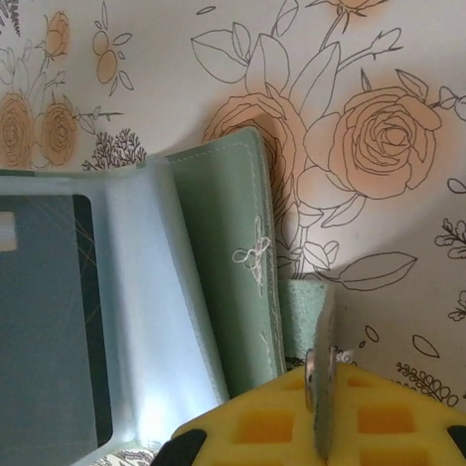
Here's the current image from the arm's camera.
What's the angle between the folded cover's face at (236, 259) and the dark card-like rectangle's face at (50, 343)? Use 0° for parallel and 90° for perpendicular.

86 degrees

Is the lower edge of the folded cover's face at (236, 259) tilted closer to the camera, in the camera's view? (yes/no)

no

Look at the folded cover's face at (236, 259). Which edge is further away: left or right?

left

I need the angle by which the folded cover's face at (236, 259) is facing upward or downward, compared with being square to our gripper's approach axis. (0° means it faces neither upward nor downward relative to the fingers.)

up by 20 degrees

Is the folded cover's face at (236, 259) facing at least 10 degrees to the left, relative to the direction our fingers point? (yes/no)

yes

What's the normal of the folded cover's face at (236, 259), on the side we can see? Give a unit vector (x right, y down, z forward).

x=-0.68, y=0.08, z=-0.72

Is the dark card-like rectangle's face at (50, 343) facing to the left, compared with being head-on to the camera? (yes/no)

no

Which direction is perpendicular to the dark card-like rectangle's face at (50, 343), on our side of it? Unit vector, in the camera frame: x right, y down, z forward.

x=0.68, y=0.03, z=-0.73

